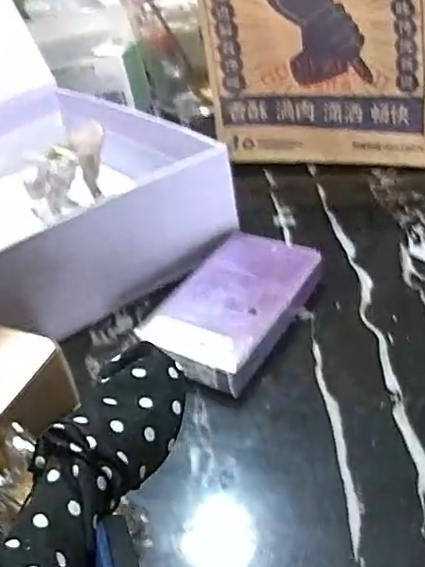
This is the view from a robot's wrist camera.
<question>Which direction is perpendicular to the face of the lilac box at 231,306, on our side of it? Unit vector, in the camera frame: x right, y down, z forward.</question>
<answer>x=-0.10, y=-0.80, z=-0.59</answer>
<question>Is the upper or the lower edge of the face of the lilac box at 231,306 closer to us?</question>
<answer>lower</answer>
